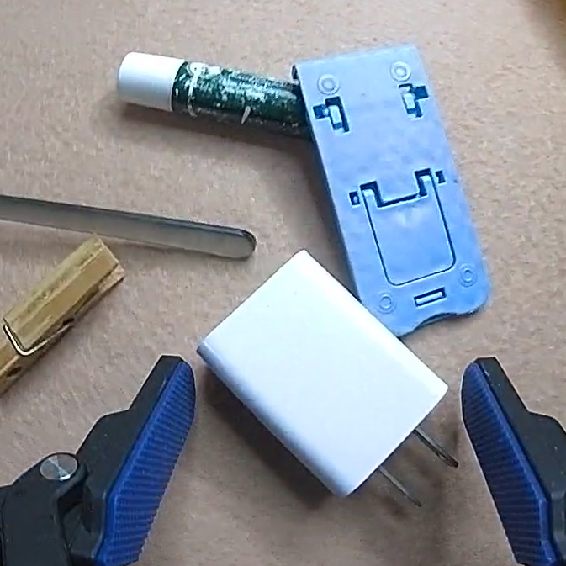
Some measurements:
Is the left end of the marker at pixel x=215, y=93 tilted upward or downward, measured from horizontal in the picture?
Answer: up
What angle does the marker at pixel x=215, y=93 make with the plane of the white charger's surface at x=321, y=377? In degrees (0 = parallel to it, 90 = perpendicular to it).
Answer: 2°
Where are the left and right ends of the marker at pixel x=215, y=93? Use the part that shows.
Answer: x=117, y=74 and x=312, y=116
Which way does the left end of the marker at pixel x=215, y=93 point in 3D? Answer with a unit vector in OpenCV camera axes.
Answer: [-0.97, -0.25, 0.04]
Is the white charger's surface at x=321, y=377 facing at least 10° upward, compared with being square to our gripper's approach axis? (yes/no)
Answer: yes
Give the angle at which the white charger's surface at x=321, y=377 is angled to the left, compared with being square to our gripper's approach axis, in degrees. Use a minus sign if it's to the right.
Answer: -4
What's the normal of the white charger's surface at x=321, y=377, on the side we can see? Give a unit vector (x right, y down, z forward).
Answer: [-0.02, -0.24, -0.97]
